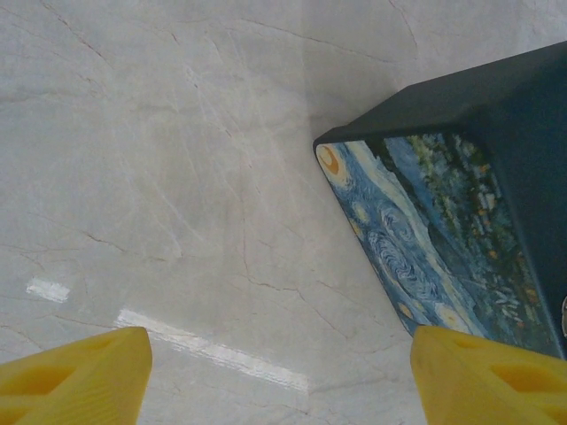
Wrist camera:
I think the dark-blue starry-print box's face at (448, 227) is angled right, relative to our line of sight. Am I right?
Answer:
No
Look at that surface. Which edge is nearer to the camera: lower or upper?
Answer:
Upper
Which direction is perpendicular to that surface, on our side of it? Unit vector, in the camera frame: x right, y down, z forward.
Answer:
(-0.81, 0.54, -0.24)
